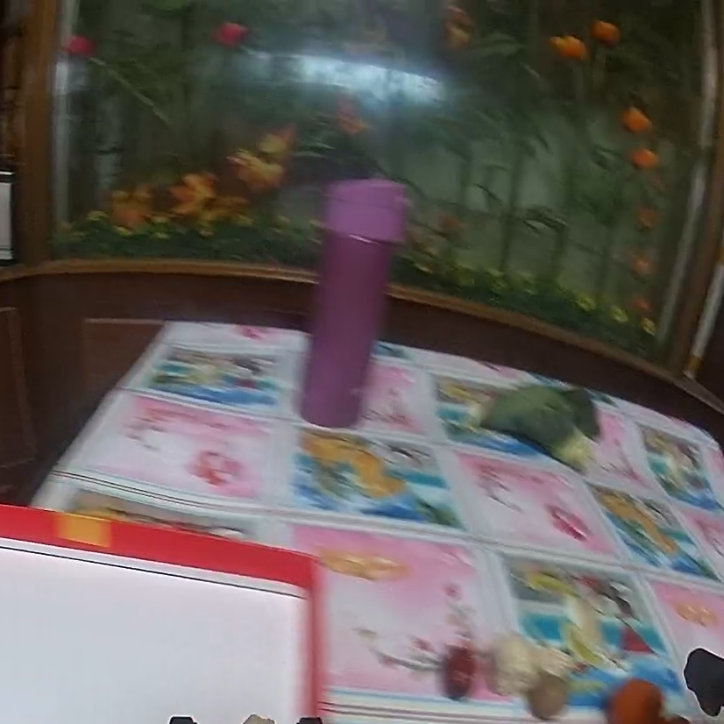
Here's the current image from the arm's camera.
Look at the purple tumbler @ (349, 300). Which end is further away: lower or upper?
the lower end
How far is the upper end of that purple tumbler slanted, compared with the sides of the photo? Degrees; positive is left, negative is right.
-10
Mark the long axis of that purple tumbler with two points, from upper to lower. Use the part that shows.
(370, 176) and (326, 426)
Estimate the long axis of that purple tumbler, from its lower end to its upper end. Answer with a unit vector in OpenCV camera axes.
(0.20, -0.93, -0.32)
